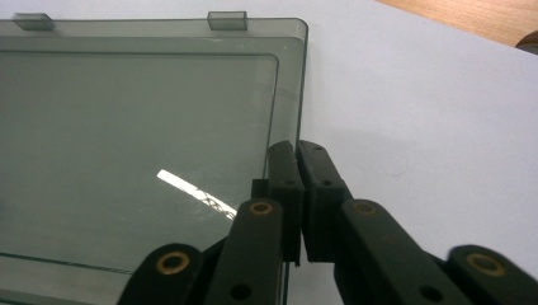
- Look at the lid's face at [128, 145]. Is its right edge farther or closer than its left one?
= Closer.
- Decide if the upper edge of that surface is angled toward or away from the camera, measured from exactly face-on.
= Away from the camera.
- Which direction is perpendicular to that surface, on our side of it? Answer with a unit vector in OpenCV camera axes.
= x=-0.11, y=-0.25, z=-0.96
